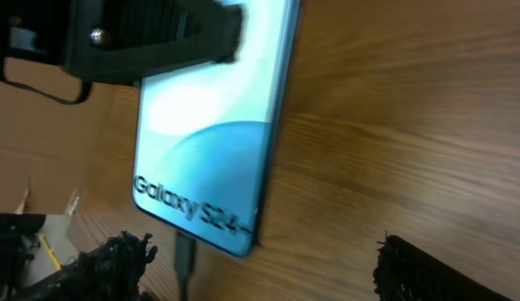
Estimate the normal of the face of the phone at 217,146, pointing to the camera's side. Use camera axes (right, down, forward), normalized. [-0.50, 0.06, -0.86]
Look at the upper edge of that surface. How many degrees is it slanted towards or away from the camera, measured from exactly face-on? Towards the camera by 3°.
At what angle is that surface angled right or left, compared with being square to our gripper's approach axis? Left by 30°.
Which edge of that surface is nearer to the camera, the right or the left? The right edge.
